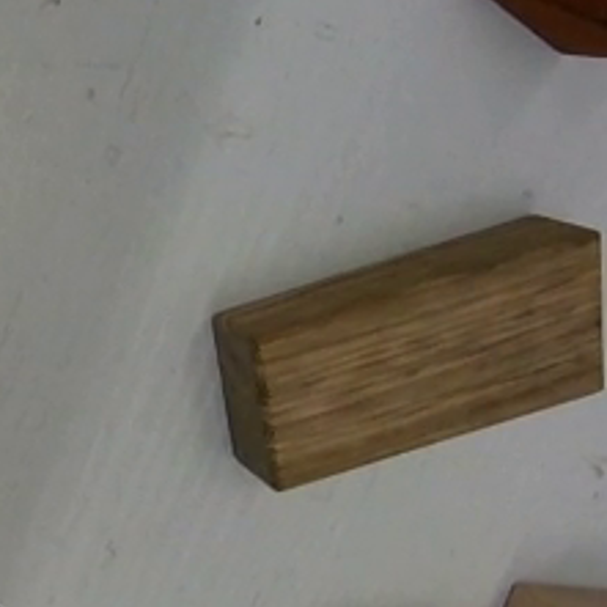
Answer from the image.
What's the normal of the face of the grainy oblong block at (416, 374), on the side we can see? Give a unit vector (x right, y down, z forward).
(0.49, 0.25, -0.83)

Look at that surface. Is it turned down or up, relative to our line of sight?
Down.

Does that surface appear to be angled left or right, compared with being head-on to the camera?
Right.

